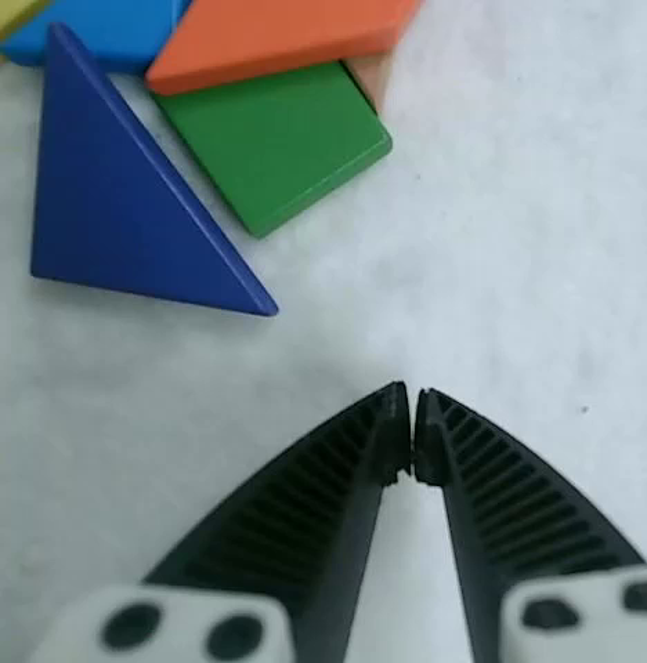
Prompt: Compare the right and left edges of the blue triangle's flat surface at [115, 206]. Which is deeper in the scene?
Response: left

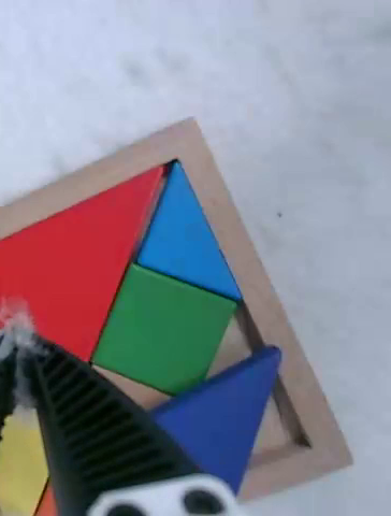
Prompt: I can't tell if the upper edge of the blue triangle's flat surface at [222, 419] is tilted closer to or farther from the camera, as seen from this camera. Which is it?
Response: closer

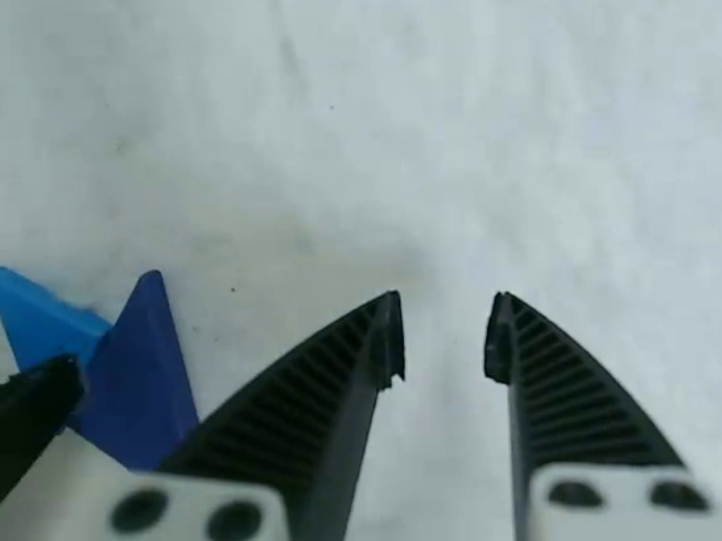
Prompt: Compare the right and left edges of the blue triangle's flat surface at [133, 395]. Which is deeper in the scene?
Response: left

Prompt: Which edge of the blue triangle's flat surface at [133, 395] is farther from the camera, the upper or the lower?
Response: lower

